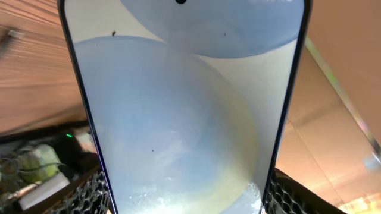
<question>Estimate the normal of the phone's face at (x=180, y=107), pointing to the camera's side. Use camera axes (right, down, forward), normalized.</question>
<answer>x=-0.05, y=0.39, z=-0.92</answer>
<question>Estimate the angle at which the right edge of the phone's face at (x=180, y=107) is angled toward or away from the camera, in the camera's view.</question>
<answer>6 degrees toward</answer>
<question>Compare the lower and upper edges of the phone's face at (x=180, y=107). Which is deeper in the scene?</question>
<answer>lower</answer>
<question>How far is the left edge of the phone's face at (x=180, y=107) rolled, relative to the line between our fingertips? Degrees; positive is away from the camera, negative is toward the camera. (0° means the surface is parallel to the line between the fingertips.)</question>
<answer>2</answer>
